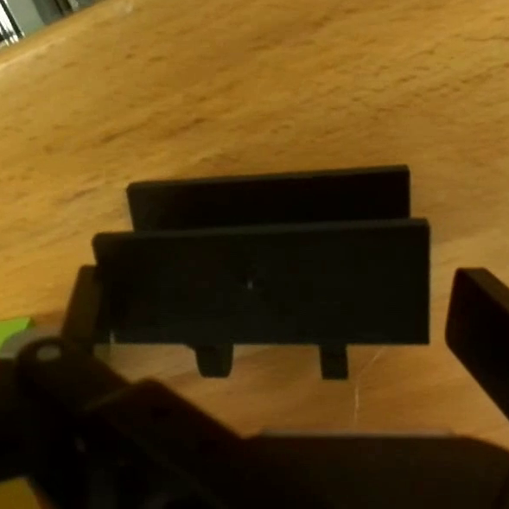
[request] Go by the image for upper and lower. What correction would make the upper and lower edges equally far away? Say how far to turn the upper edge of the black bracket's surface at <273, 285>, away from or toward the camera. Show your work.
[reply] Normal (right, down, forward): (-0.04, 0.43, -0.90)
Result: Turn it away from the camera by 28°
